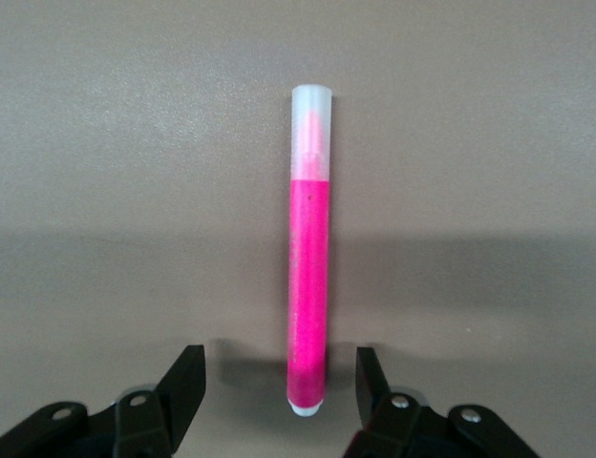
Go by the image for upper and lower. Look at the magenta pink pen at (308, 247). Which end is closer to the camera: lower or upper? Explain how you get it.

Ends: upper (309, 85); lower (306, 415)
Axis, lower to upper (right, down, forward): [0.01, -1.00, -0.08]
Result: Upper.

